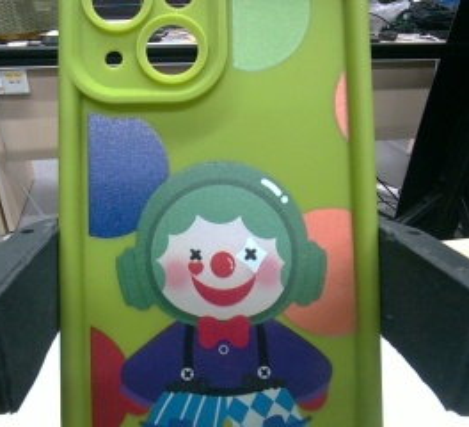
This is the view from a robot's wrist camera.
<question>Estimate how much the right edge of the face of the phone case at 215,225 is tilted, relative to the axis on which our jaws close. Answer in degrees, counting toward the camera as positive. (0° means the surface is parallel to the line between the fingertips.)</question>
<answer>-2</answer>
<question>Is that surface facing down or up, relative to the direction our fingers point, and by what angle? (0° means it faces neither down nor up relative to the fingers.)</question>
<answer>19 degrees up</answer>
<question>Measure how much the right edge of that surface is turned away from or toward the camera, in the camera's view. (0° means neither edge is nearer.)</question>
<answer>7 degrees away</answer>
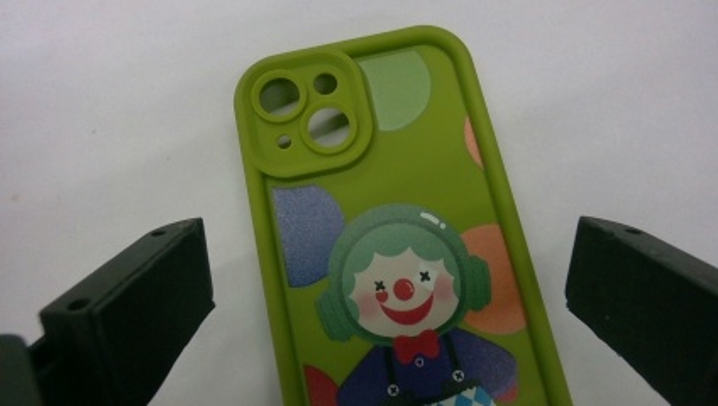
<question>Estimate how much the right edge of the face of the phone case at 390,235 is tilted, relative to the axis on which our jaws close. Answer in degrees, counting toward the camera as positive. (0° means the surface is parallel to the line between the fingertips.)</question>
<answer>1</answer>
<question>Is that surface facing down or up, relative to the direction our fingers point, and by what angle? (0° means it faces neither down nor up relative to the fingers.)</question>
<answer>28 degrees up</answer>
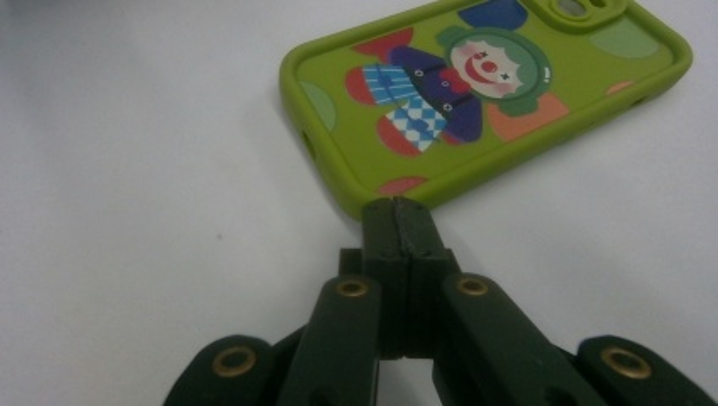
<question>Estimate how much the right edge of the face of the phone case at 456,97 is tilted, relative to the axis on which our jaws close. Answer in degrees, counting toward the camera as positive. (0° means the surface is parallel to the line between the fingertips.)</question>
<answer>-1</answer>
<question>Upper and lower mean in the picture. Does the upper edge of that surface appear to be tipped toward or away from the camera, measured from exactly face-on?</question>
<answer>away</answer>
